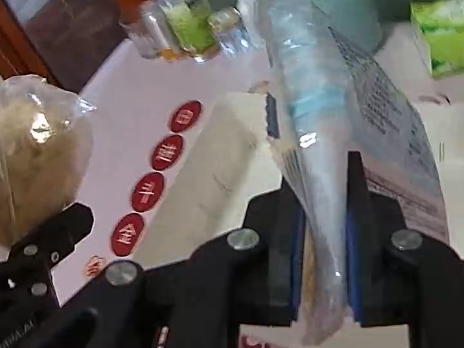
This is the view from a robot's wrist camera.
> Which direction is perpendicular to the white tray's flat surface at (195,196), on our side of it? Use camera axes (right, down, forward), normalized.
(0.79, 0.09, -0.61)
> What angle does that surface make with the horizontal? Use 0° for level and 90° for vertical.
84°
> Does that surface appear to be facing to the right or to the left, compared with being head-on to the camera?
right
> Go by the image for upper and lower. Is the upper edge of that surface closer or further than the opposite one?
closer
